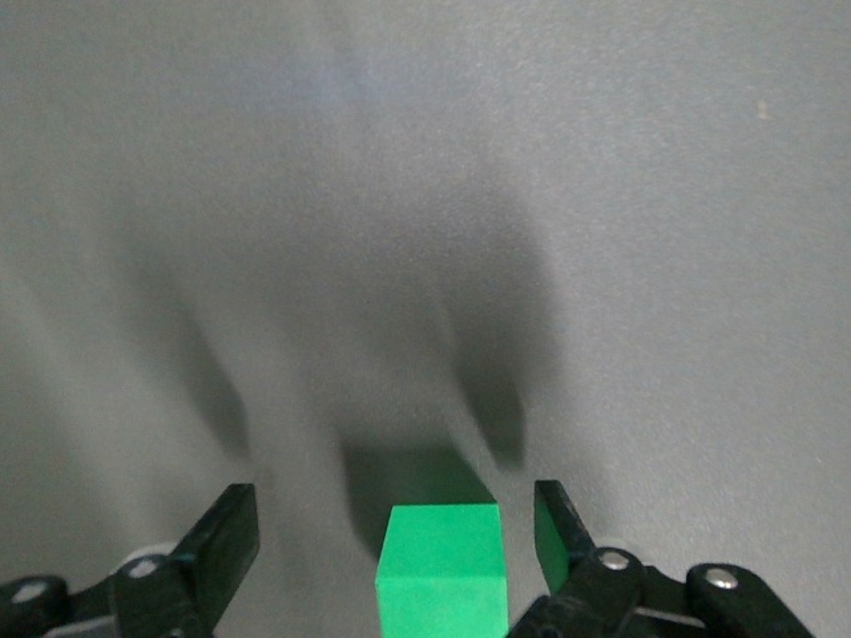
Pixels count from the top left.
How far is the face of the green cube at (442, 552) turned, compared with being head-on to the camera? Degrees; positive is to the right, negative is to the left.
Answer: -4
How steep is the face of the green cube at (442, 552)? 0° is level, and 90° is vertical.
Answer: 90 deg
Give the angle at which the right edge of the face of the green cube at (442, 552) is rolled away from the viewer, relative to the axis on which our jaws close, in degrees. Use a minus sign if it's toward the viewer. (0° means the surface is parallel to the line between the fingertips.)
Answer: -2
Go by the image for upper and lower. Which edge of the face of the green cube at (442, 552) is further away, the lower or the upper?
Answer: Upper
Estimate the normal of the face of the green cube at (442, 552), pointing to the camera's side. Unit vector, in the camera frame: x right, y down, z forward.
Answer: [-0.05, -0.98, -0.20]
